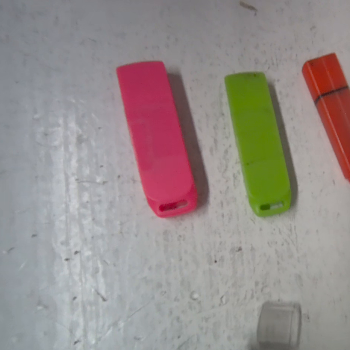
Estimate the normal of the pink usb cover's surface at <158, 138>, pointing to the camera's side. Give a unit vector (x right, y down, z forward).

(-0.19, -0.27, -0.94)

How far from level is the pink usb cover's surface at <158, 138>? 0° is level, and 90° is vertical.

2°

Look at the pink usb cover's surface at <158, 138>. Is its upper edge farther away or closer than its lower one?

Farther away

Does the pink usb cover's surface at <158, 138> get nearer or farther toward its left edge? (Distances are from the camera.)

Farther

